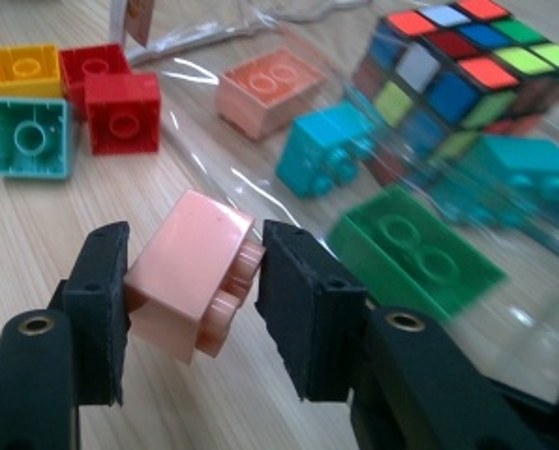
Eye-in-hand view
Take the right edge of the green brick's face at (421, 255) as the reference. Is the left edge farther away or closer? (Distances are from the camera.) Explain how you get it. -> Normal (right, down, forward): x=0.22, y=-0.52, z=-0.83
Result: closer
